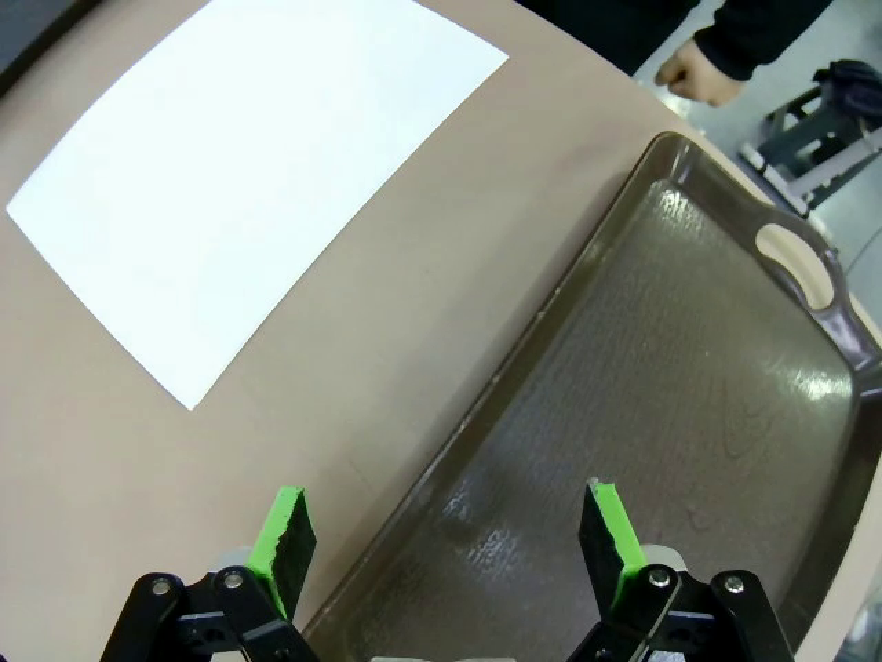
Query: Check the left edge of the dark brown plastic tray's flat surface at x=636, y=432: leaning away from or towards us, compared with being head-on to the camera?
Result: Towards
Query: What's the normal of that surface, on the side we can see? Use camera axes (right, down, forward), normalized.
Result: [0.14, -0.21, -0.97]
